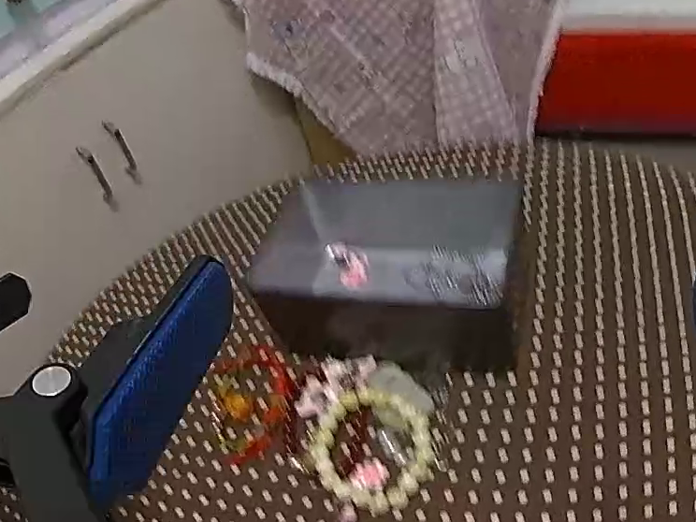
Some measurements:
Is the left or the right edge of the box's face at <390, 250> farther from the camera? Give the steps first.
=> Normal (right, down, forward): (-0.27, -0.69, -0.68)
Result: The left edge.
